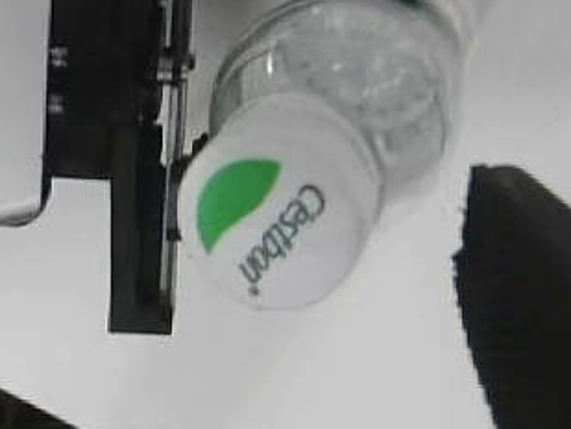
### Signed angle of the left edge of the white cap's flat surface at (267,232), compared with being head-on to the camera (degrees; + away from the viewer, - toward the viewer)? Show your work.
Normal (right, down, forward): (-0.19, 0.33, -0.93)
Result: 13

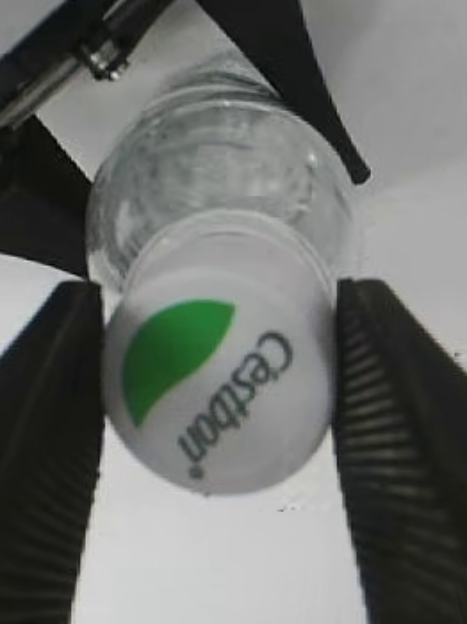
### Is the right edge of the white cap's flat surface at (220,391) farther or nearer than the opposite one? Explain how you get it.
Normal (right, down, forward): (-0.13, 0.30, -0.95)
Result: nearer

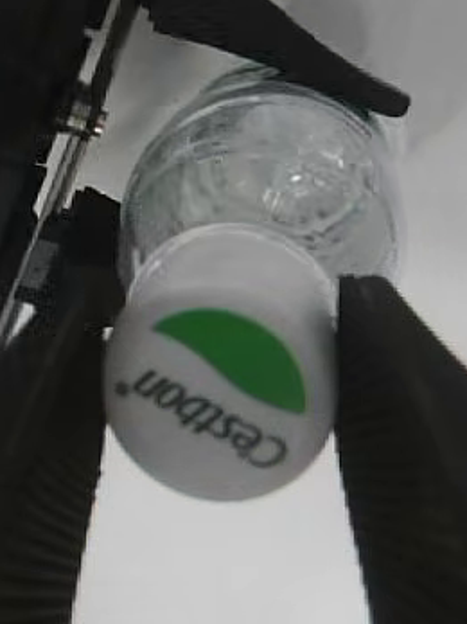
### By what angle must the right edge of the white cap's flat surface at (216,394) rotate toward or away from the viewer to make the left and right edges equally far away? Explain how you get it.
Normal (right, down, forward): (0.02, 0.34, -0.94)
Result: 0°

